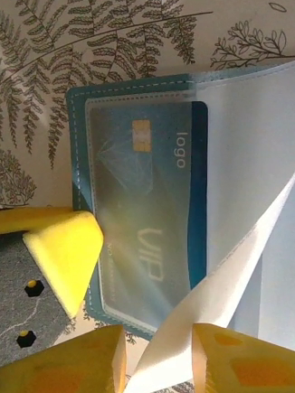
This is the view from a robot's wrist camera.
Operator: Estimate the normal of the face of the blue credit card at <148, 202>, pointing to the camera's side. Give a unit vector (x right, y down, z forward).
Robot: x=-0.62, y=0.15, z=-0.77
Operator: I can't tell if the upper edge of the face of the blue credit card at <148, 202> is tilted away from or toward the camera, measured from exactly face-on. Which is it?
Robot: toward
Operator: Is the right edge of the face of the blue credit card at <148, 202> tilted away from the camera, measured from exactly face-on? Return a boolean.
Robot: false
